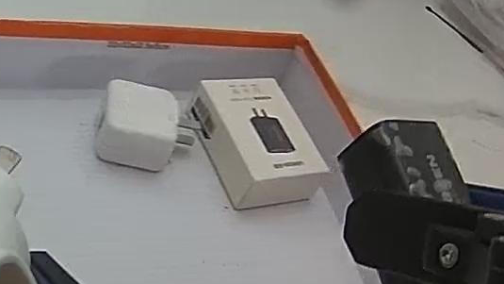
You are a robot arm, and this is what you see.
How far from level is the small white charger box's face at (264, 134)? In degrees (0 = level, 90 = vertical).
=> 2°
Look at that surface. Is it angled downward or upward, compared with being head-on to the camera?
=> Up
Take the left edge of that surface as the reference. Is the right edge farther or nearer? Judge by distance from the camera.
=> Farther
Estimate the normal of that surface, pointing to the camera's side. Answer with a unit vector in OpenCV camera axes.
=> (0.41, -0.65, -0.64)
